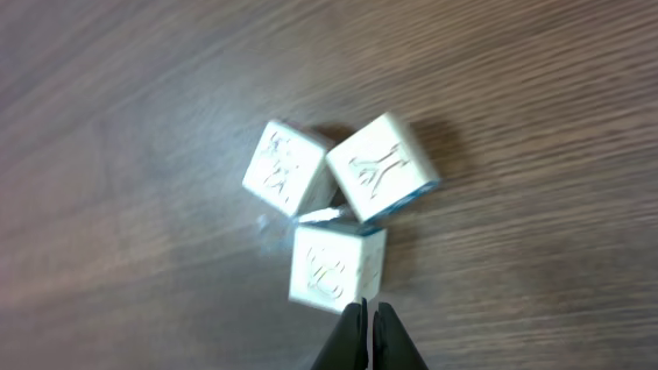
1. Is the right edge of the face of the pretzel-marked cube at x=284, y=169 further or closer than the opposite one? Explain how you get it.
Normal (right, down, forward): x=-0.44, y=0.02, z=-0.90
Result: closer
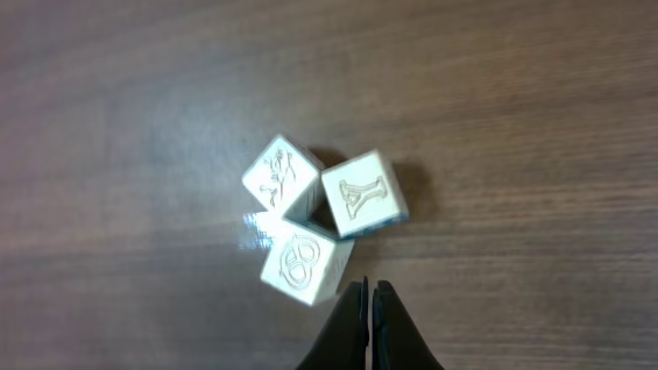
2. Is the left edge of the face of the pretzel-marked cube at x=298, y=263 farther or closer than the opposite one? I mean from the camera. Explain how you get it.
Normal (right, down, forward): x=-0.36, y=-0.08, z=-0.93
Result: farther
